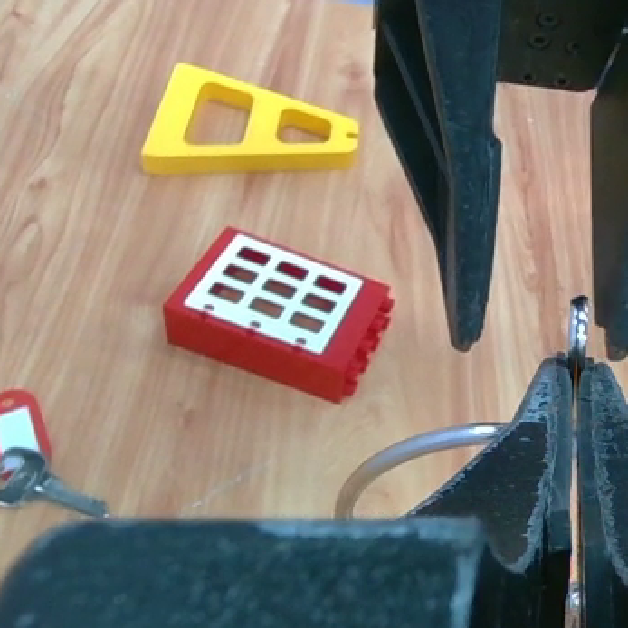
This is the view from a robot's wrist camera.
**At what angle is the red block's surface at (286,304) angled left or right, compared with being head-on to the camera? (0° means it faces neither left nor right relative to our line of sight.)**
2 degrees right

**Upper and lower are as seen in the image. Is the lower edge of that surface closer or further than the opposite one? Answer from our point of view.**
closer

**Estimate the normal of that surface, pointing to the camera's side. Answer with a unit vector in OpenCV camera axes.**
[0.05, -0.60, -0.80]

